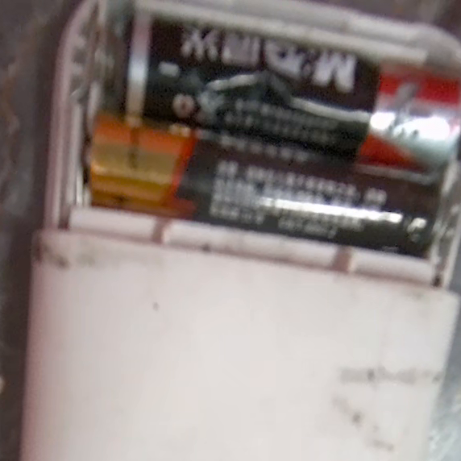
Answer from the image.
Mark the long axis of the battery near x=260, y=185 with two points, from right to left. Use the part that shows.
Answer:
x=438, y=223 and x=88, y=150
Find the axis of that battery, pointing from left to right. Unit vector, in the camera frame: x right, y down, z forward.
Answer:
(0.98, 0.19, 0.11)
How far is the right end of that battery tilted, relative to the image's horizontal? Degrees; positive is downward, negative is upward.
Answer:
12
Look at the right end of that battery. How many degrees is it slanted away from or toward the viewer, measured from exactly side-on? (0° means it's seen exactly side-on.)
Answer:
9 degrees away
